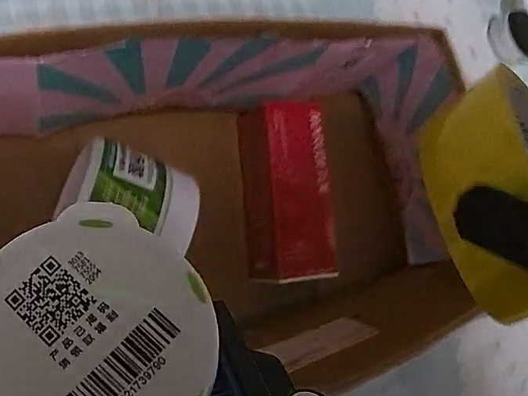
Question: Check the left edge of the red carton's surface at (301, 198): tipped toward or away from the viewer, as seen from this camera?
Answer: Toward.

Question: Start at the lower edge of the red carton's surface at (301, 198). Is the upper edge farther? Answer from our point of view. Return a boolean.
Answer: True

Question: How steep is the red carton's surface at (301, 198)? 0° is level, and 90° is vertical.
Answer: 5 degrees.

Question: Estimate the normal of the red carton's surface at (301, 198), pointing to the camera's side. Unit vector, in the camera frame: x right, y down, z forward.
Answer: x=0.37, y=-0.13, z=-0.92

